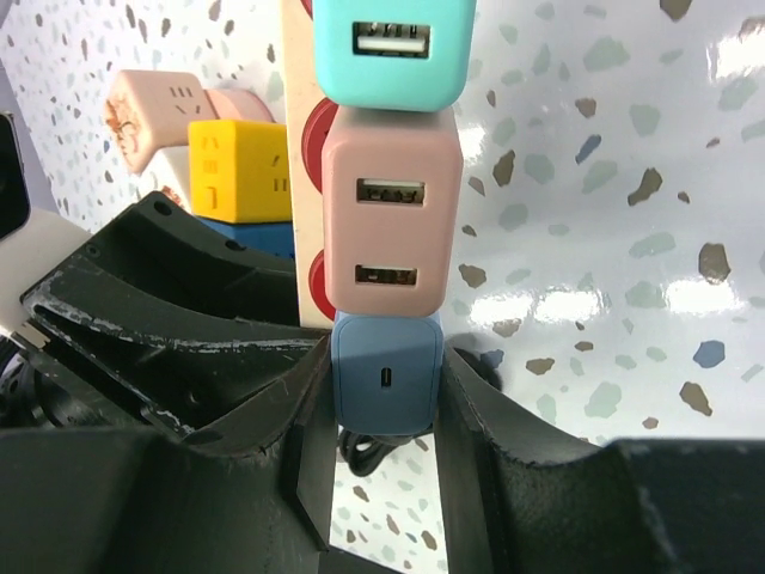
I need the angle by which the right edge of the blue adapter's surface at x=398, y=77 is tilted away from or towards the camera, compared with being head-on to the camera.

Towards by 3 degrees.

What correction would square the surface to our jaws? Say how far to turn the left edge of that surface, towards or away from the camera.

Turn it towards the camera by 4 degrees.

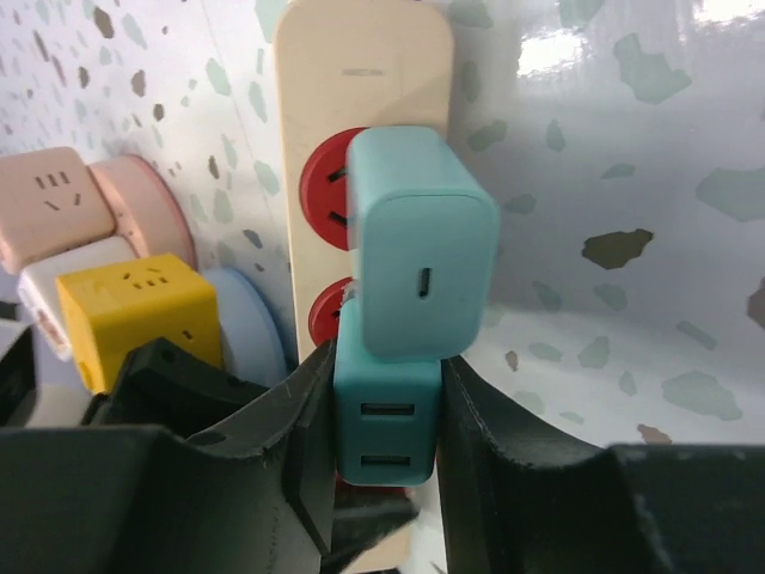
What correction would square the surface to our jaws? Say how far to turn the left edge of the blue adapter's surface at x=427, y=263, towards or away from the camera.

Turn it away from the camera by 2 degrees.

